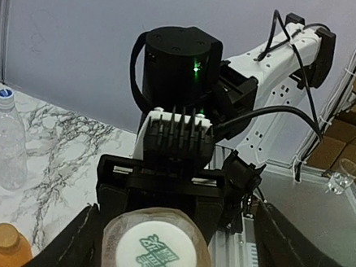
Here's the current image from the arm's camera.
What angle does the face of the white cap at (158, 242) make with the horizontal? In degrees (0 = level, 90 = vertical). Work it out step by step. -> Normal (right, down, forward): [0.13, -0.69, -0.71]
Up: [0.29, -0.77, -0.57]
Result: 13°
